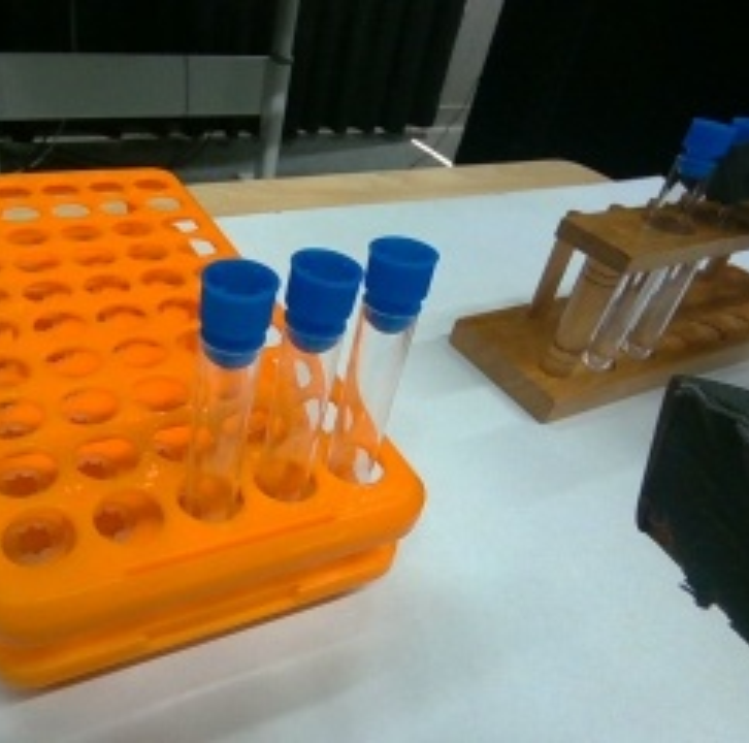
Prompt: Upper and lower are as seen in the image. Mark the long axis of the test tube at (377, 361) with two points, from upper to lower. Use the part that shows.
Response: (410, 239) and (343, 480)

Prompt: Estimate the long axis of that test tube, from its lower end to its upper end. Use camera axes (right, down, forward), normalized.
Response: (0.22, -0.79, -0.57)

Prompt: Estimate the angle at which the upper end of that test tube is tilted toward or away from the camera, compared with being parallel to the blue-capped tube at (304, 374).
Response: away from the camera by 5°

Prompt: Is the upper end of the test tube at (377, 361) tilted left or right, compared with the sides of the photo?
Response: right

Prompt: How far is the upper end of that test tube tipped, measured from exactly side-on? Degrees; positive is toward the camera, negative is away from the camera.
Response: 35

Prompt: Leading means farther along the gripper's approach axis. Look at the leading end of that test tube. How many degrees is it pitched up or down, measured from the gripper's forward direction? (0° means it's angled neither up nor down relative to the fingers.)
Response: down by 71°

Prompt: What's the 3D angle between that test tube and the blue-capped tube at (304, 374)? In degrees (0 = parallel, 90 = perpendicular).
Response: 5°

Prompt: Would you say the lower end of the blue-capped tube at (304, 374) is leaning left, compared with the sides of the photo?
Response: yes

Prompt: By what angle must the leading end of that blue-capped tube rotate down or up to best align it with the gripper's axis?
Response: turn it up by 66°

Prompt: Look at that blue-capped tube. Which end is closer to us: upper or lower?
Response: the upper end

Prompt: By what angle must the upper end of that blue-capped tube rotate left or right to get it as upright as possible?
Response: turn it right by 1°

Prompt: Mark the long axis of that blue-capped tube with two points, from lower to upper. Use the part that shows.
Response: (280, 499) and (328, 250)

